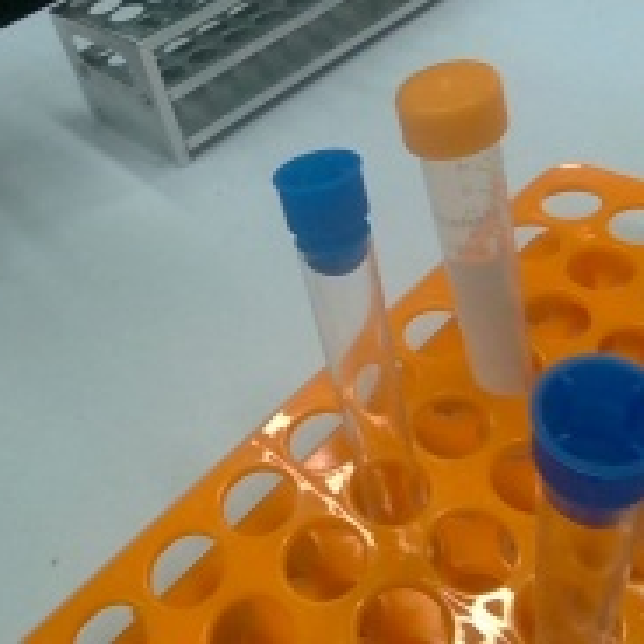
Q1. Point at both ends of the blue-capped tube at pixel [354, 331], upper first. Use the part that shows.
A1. [309, 153] and [402, 523]

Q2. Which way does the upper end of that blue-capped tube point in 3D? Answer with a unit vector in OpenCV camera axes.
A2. x=-0.20, y=-0.74, z=-0.64

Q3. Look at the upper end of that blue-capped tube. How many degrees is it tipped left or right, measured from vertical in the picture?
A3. Left by 14 degrees.

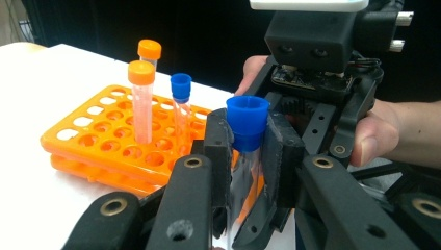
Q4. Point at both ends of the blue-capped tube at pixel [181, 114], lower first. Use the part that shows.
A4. [181, 155] and [182, 73]

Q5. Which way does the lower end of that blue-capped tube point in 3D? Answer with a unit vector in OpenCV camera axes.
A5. x=-0.13, y=0.67, z=0.73

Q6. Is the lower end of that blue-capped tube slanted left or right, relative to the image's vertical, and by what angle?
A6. 0 degrees.

